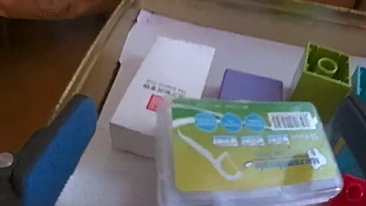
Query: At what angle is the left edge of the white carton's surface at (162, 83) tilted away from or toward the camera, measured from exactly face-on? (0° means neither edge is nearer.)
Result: Toward by 3 degrees.
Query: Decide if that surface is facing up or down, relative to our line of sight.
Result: Up.
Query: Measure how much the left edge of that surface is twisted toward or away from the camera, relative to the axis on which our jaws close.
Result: Toward by 8 degrees.
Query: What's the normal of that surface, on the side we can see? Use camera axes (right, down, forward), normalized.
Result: [0.08, -0.61, -0.79]
